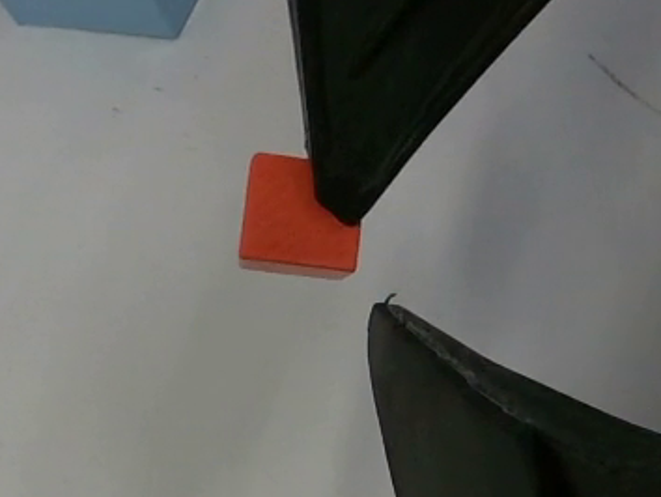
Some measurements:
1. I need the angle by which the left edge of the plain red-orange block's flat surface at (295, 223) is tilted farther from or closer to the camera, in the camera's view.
4 degrees closer
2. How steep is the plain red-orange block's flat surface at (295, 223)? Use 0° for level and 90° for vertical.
24 degrees
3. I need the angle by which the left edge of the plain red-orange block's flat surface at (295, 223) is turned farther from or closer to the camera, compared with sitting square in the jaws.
3 degrees farther
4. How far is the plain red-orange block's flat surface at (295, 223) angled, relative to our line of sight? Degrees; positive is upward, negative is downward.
10
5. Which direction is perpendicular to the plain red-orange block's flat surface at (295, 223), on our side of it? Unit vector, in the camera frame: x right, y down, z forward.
(0.11, -0.14, -0.98)
